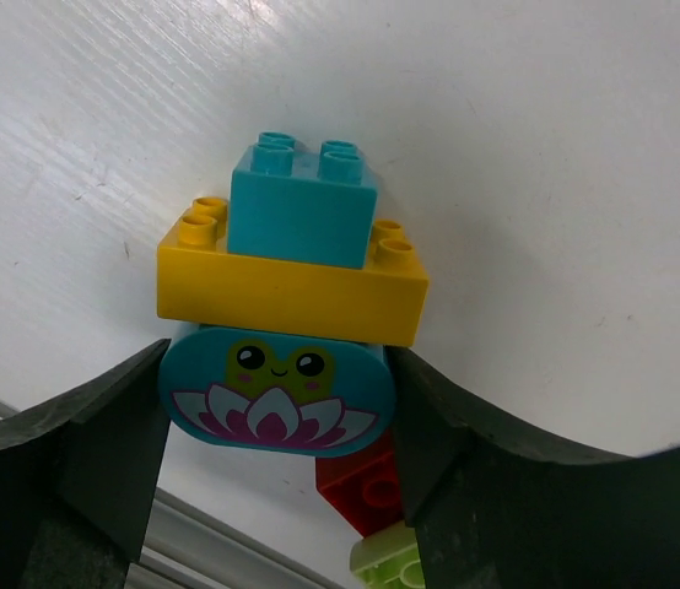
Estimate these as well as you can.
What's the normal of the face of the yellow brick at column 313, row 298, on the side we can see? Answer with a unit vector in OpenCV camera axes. (0.09, 0.35, -0.93)
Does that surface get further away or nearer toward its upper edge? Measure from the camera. Nearer
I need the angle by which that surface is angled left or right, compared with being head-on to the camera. Right by 2°
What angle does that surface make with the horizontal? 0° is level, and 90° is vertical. 4°
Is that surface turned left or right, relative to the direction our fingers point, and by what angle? Right by 1°
